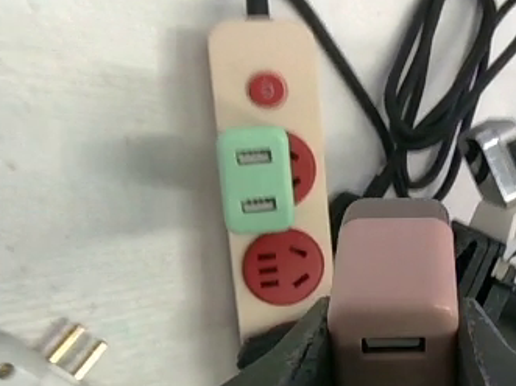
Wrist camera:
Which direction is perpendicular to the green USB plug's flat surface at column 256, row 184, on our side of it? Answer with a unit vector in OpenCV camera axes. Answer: x=0.05, y=0.14, z=-0.99
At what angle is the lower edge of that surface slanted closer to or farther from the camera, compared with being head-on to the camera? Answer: 7° farther
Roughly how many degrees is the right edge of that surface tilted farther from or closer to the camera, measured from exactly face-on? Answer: 3° farther
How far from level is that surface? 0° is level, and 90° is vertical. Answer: 33°
